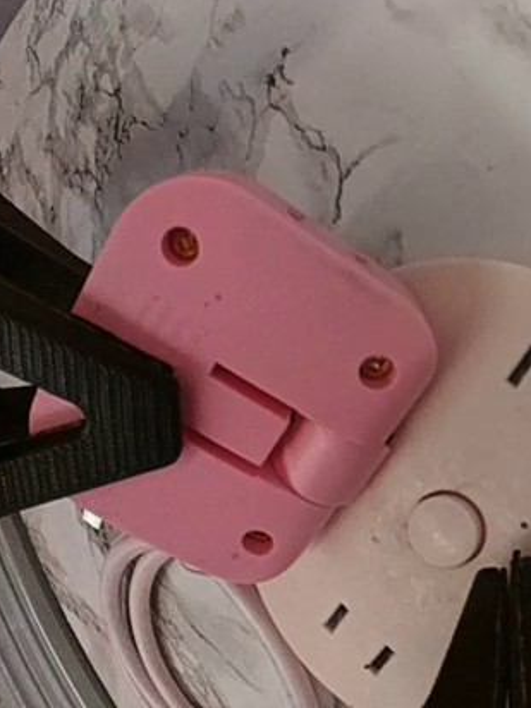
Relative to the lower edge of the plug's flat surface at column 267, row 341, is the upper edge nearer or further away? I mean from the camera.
nearer

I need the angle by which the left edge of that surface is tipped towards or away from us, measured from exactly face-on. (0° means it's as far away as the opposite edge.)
away from us by 5°

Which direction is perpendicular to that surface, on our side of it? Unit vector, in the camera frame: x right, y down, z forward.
x=-0.07, y=0.38, z=-0.92

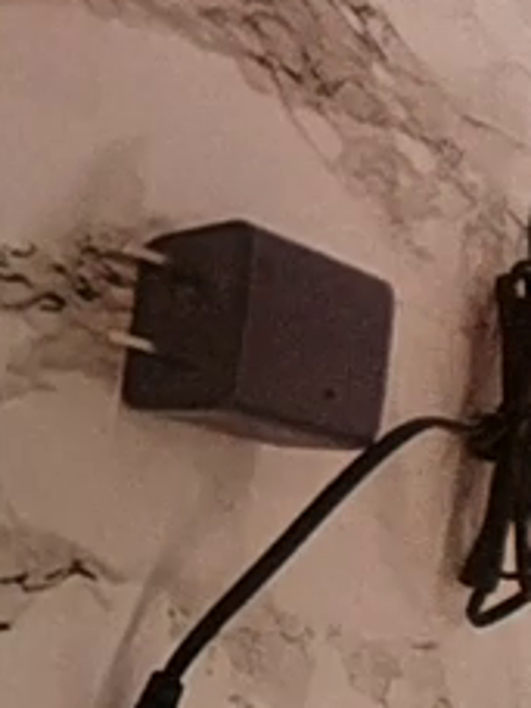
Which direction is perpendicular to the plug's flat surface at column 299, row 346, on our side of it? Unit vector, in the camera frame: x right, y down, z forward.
x=0.68, y=-0.02, z=-0.73

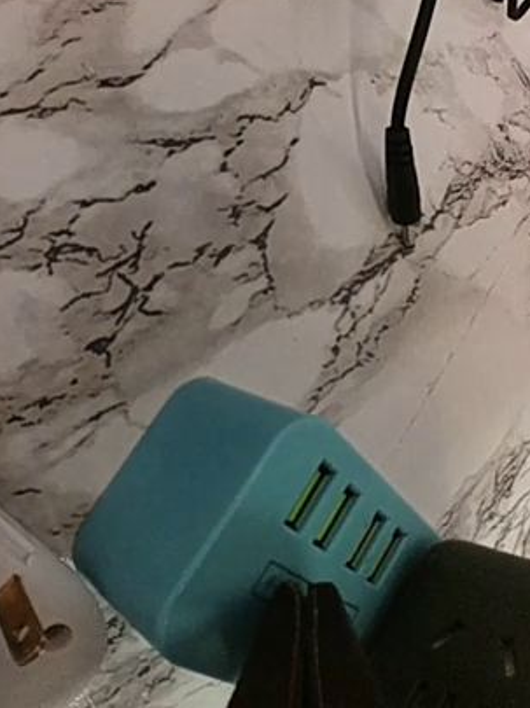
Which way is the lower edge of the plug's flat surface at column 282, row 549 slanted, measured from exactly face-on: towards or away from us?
away from us

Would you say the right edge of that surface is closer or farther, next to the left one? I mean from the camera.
farther

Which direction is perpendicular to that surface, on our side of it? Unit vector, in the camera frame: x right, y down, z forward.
x=0.61, y=0.14, z=-0.78

